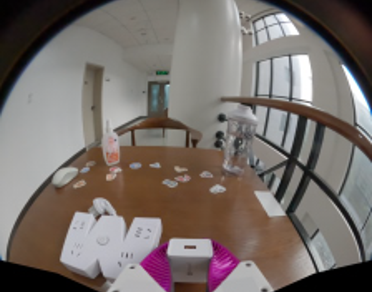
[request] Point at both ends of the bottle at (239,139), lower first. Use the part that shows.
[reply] (232,174) and (244,105)
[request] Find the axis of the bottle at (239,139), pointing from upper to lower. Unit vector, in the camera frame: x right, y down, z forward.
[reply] (-0.06, 0.95, 0.30)
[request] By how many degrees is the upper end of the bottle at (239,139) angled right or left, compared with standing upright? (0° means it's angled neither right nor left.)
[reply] 1 deg left
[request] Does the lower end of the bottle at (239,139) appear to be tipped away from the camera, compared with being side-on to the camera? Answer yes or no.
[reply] yes
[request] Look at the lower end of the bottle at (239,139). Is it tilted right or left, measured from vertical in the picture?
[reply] left
